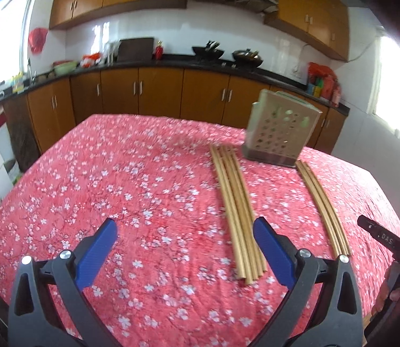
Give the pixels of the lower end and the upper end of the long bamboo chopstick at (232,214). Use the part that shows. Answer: (246,284) and (213,145)
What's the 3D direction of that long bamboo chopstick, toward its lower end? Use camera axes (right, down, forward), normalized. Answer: x=0.08, y=0.63, z=-0.77
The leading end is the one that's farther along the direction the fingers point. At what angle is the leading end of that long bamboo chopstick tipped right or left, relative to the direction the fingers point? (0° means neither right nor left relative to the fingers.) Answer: 1 degree left
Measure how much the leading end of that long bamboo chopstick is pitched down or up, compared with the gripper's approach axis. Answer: 24 degrees up
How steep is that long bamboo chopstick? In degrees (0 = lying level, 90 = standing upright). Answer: 1 degree
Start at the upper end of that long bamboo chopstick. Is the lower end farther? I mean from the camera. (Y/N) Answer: N
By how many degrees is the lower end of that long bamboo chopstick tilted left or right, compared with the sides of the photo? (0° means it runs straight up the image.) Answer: 13 degrees right
